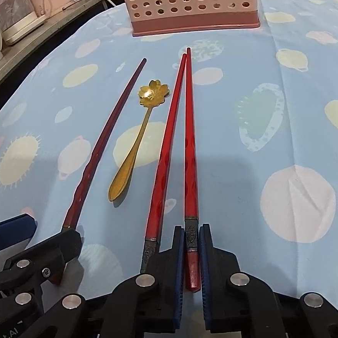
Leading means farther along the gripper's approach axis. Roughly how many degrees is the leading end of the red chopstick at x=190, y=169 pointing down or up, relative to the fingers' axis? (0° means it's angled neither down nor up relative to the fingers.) 40° up
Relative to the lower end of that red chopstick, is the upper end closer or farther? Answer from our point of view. farther
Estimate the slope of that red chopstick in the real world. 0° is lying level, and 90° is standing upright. 2°
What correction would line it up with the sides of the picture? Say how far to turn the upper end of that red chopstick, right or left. turn it 1° right
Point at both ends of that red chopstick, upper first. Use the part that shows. x=188, y=47 and x=192, y=291
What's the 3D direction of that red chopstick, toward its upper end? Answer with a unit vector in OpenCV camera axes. (0.04, -0.80, 0.60)
